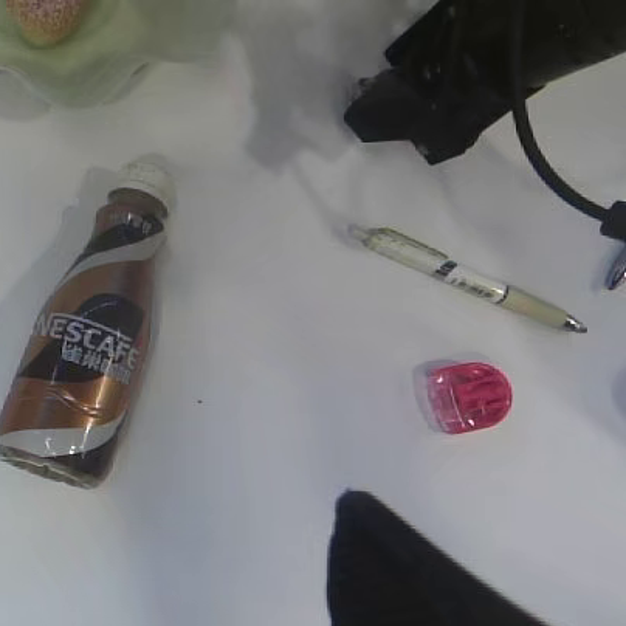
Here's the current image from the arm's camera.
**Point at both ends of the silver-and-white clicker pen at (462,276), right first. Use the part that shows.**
(586,332) and (350,226)

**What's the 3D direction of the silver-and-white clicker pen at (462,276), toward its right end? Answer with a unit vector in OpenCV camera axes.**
[0.88, 0.41, 0.23]

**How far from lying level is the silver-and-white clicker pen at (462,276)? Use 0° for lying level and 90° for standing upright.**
1 deg

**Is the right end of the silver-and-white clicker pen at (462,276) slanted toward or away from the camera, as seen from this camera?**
away

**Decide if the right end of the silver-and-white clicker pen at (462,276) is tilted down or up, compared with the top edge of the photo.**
down

